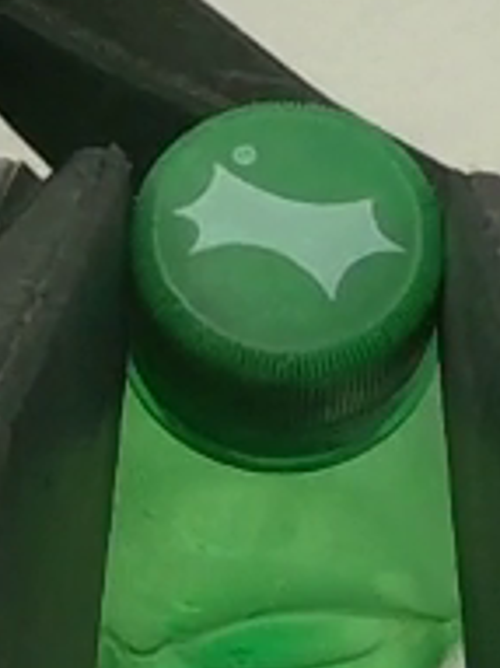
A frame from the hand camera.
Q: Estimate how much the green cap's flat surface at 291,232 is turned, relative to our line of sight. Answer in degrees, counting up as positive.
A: 29
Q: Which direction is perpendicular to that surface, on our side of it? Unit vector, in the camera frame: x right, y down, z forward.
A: [-0.01, -0.43, -0.90]
